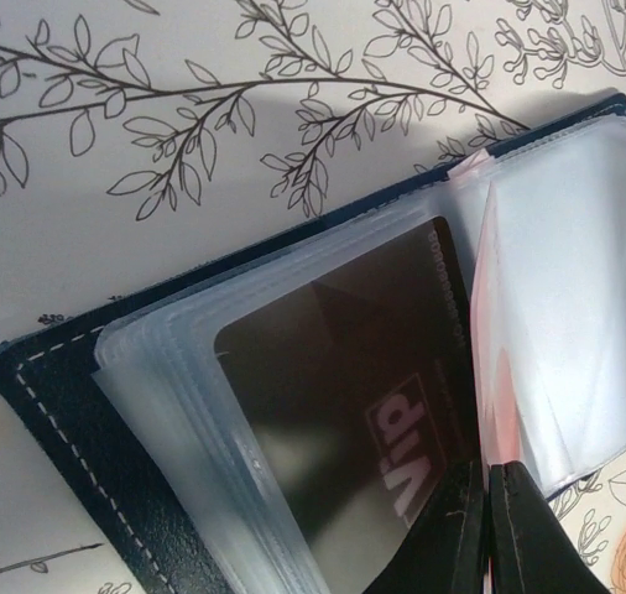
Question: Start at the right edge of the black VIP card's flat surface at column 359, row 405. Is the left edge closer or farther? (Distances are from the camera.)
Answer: closer

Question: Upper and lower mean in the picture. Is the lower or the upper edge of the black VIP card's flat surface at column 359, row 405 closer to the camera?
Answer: upper

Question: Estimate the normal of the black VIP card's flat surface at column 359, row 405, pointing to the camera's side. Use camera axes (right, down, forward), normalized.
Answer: (0.35, 0.17, -0.92)

